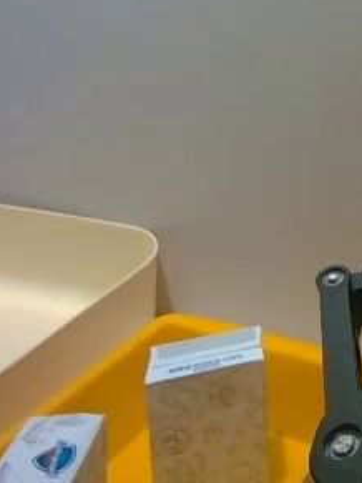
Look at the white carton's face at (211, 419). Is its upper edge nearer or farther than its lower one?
Nearer
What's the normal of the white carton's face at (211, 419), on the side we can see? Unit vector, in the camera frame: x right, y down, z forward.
x=0.00, y=0.44, z=-0.90
